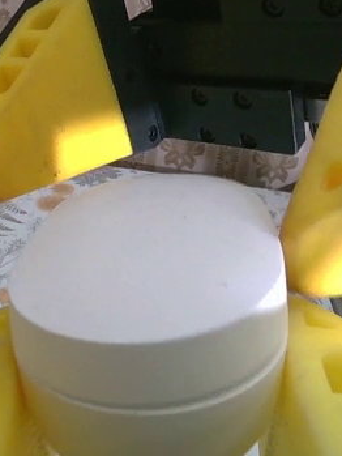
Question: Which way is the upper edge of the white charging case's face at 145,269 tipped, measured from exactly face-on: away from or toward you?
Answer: Away

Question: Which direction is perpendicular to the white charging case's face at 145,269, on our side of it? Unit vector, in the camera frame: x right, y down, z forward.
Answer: x=-0.05, y=-0.83, z=-0.55

